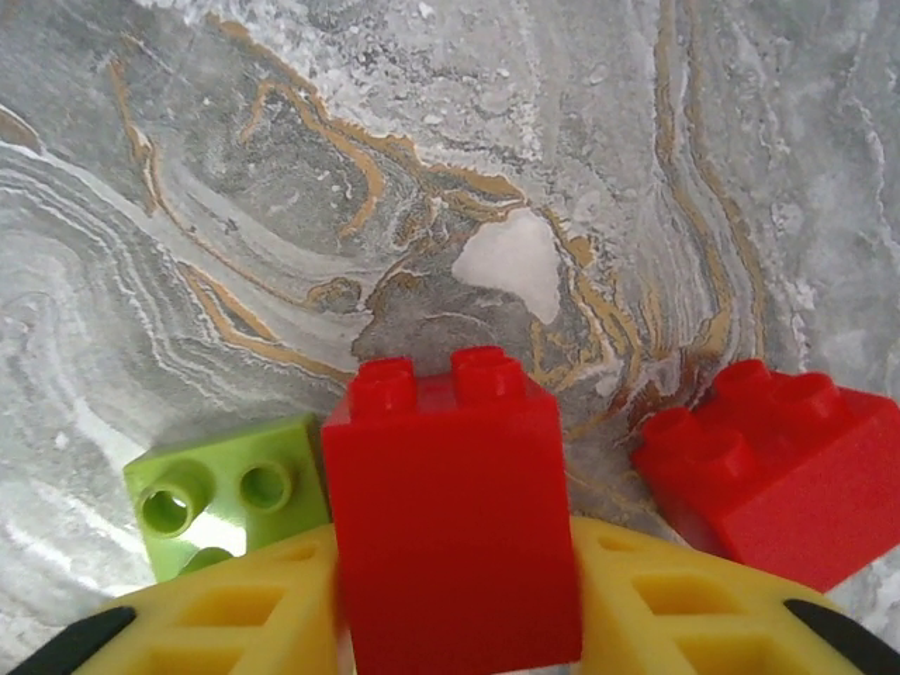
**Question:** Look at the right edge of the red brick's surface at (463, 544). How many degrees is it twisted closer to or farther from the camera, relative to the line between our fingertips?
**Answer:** 4° farther

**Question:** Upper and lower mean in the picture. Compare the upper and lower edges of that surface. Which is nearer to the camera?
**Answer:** upper

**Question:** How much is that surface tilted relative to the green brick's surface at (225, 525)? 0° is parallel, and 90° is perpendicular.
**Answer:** 4°

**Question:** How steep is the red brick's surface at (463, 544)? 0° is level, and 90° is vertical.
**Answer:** 0°

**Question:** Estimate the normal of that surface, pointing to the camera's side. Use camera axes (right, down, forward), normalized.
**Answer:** x=0.06, y=0.10, z=-0.99

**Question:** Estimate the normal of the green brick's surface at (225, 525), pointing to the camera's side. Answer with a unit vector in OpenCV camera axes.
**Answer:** x=0.02, y=0.03, z=-1.00

